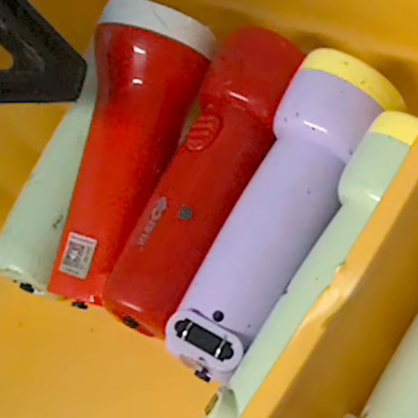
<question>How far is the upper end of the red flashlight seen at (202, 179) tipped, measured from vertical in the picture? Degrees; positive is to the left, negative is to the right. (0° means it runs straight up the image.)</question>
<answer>-26</answer>
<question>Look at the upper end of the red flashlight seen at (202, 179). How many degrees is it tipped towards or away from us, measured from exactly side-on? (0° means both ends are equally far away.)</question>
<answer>19° away</answer>
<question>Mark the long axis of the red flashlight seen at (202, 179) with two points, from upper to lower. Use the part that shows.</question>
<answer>(275, 32) and (130, 327)</answer>
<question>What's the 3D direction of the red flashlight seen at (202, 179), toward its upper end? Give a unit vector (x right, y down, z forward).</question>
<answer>x=0.44, y=-0.85, z=0.29</answer>
